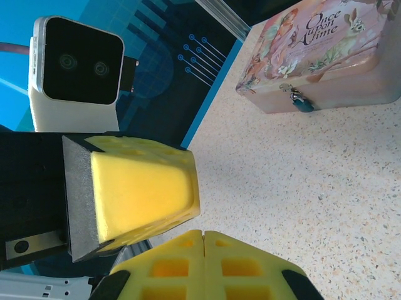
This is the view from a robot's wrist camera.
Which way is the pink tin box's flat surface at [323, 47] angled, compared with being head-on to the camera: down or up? up
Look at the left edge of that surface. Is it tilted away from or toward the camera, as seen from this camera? away
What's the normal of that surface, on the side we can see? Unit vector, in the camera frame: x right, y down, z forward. x=-0.77, y=-0.44, z=-0.46
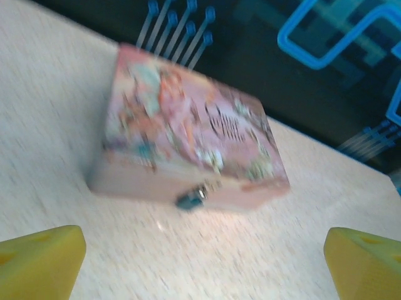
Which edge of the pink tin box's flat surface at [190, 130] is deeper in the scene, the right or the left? right
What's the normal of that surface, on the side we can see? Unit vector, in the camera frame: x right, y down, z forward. x=0.50, y=-0.55, z=-0.67
